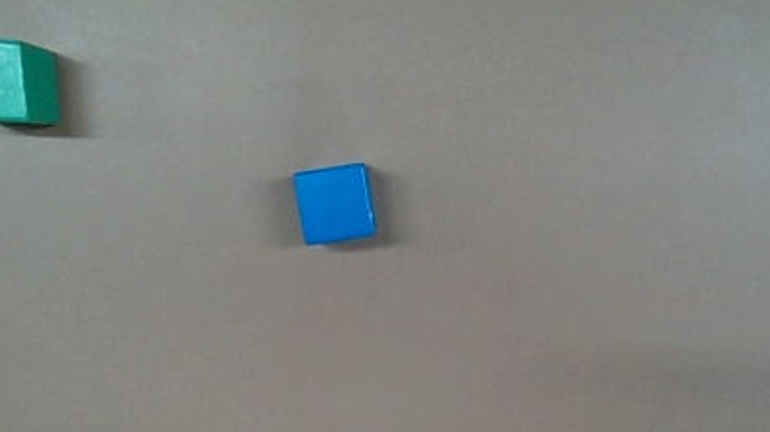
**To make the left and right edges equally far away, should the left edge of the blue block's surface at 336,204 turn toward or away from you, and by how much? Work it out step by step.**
Normal (right, down, forward): x=-0.02, y=0.03, z=-1.00
Result: Turn it 5° toward me

